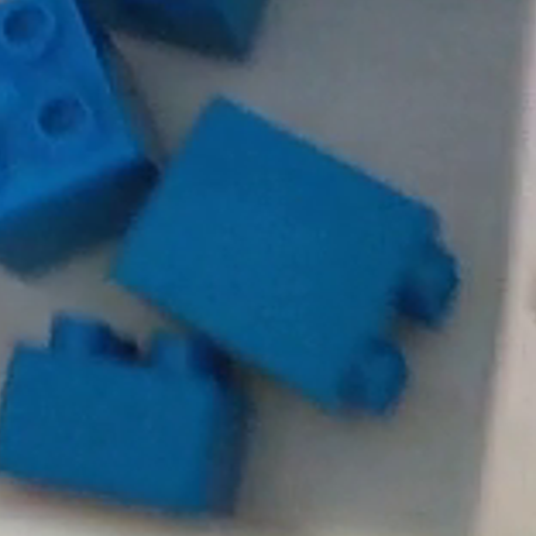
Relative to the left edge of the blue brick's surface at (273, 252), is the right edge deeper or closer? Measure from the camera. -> closer
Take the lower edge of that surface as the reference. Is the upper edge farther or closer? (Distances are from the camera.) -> farther
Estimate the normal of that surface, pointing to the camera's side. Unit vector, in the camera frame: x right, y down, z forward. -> x=-0.15, y=-0.16, z=-0.98
